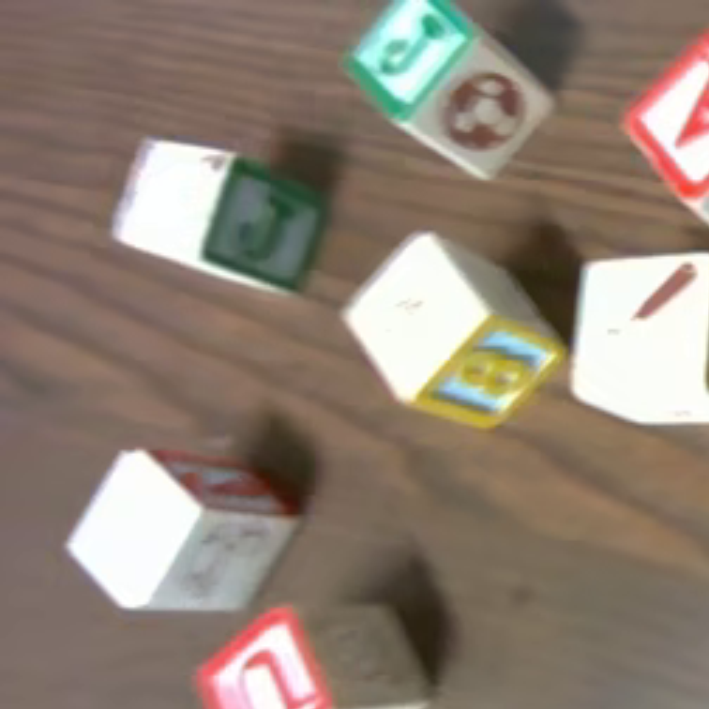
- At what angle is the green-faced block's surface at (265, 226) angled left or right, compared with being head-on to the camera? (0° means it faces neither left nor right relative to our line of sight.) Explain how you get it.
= Normal (right, down, forward): [0.65, 0.18, -0.74]
Result: 37° right
